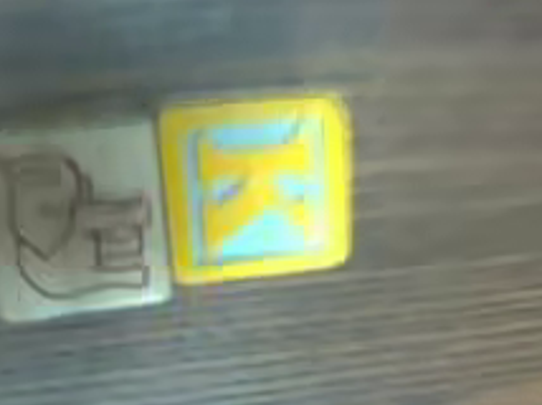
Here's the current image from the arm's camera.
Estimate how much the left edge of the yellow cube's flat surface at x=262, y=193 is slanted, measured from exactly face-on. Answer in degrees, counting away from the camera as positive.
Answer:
-12
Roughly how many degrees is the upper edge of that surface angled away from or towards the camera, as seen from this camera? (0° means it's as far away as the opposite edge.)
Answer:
Towards by 8 degrees.
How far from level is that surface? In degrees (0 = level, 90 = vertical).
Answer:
1 degree.
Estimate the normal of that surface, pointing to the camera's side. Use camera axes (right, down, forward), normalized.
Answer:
[0.21, 0.15, -0.97]
